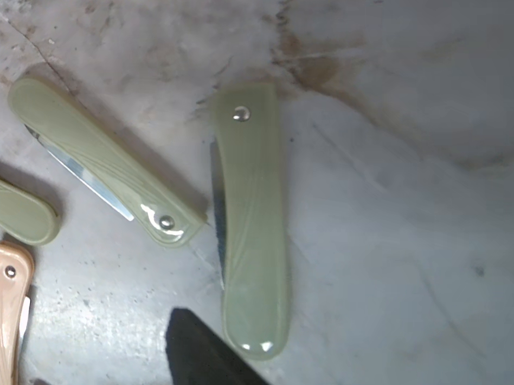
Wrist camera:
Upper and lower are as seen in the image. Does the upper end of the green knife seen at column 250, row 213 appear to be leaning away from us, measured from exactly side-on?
No.
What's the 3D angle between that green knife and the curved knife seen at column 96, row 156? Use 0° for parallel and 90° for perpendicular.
47°.
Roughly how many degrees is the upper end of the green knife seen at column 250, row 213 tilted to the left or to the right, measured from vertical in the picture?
Left by 3°.
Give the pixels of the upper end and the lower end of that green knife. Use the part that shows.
column 242, row 84 and column 259, row 360
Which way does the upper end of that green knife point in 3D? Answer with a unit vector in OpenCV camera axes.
(-0.01, -0.98, -0.17)
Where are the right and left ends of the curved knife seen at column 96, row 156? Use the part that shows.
column 189, row 241 and column 14, row 83
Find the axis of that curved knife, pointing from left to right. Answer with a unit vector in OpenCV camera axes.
(0.73, 0.64, 0.25)
